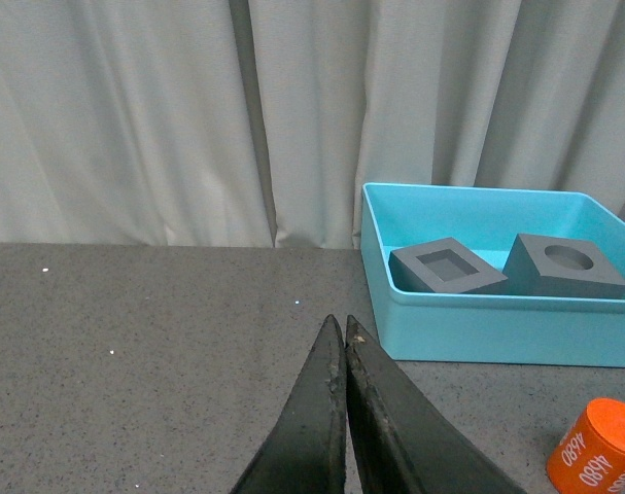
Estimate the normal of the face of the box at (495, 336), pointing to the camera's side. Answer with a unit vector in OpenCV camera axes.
(0.00, 0.63, -0.77)
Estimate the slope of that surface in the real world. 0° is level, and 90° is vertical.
84°
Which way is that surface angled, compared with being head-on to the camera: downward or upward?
downward
